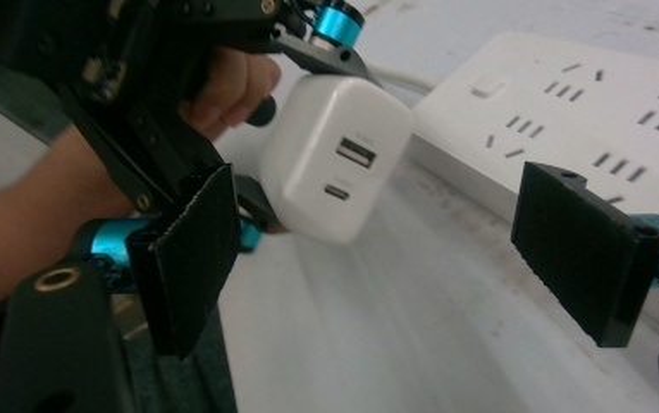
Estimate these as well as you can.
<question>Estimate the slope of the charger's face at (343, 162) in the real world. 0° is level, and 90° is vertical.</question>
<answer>64°</answer>
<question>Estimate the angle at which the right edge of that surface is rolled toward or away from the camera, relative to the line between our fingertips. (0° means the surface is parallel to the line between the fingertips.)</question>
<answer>11° away</answer>
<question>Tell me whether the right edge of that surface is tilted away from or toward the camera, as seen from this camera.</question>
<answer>away</answer>
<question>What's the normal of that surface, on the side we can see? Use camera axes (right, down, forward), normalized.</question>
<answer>(0.16, 0.24, -0.96)</answer>
